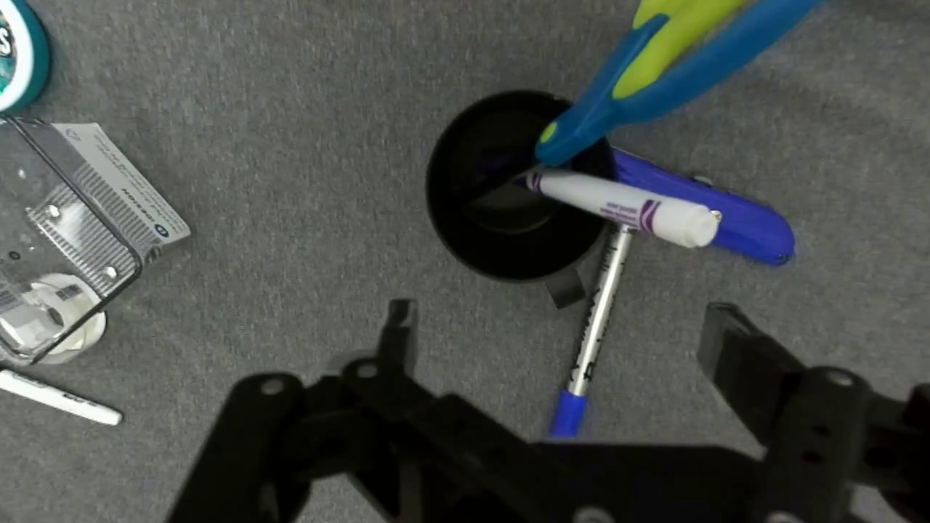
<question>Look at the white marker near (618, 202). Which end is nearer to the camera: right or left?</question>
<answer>Right</answer>
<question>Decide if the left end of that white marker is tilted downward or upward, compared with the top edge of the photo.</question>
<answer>Up</answer>
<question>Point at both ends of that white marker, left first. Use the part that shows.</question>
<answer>(528, 172) and (715, 234)</answer>
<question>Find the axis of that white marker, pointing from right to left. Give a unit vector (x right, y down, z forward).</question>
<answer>x=-0.51, y=-0.33, z=0.79</answer>
